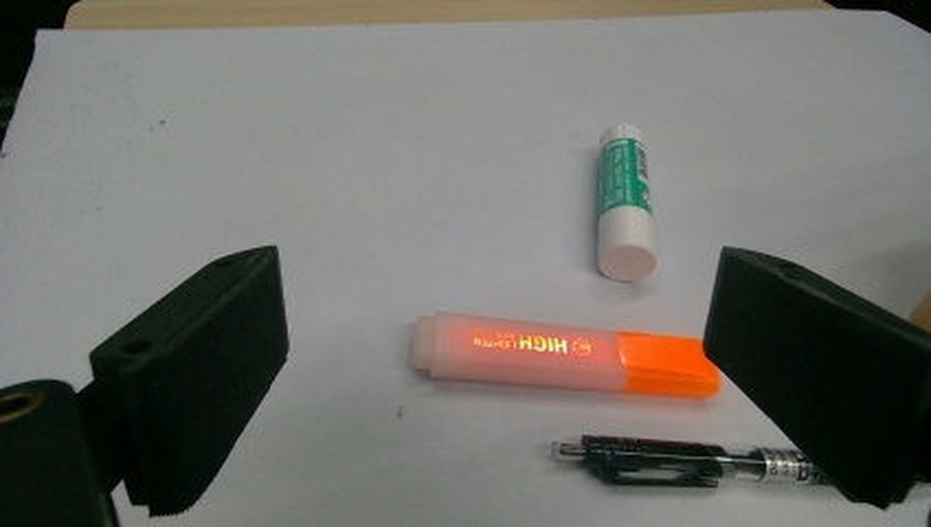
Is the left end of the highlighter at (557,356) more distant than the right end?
no
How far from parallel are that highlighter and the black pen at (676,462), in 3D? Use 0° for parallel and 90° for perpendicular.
1 deg
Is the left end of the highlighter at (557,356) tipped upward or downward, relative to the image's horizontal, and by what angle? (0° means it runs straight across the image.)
6 deg up
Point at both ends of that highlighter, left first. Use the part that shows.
(413,341) and (719,373)
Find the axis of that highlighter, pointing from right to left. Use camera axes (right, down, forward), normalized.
(-0.99, -0.12, -0.11)
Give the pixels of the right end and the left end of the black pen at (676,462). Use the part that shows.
(826,470) and (552,456)
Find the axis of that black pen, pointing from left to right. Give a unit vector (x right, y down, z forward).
(0.99, 0.10, 0.12)
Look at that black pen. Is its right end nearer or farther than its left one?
farther
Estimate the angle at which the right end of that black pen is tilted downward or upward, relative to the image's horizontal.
3 deg down
